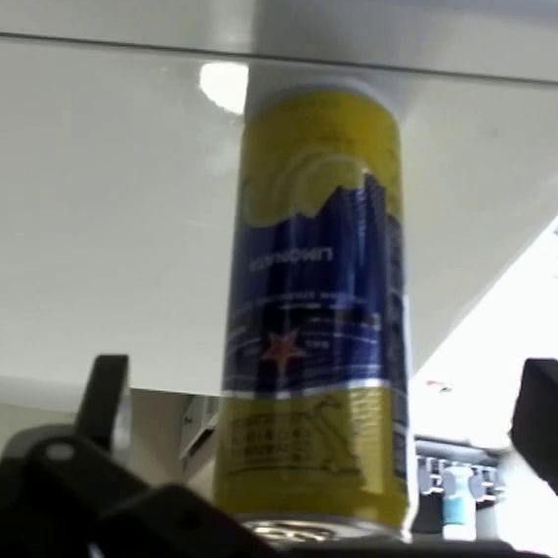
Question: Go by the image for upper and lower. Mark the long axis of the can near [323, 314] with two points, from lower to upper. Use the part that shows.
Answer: [318, 545] and [328, 83]

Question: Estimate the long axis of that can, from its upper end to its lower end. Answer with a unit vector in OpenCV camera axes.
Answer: [-0.04, 0.89, -0.45]

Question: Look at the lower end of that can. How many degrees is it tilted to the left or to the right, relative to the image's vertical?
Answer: to the left by 1°

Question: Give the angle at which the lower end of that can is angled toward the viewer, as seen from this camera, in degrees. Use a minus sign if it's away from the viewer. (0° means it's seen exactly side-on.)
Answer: 27

